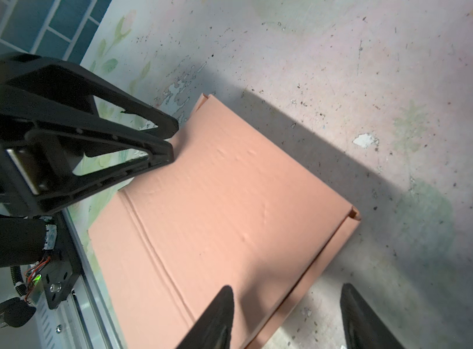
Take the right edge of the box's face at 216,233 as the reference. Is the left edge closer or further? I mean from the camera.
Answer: Further
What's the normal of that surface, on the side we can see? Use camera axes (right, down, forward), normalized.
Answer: x=-0.52, y=-0.31, z=-0.79
